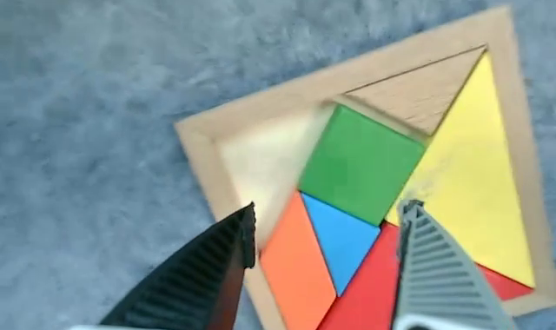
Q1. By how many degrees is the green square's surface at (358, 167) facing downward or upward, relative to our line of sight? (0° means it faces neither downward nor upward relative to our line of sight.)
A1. Down by 19°.

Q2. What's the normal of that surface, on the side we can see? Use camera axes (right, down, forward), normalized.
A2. (-0.07, 0.32, -0.94)

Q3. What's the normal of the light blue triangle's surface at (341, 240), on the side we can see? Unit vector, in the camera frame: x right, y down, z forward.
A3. (-0.08, 0.29, -0.95)

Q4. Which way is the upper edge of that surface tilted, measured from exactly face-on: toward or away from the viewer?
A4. Toward.

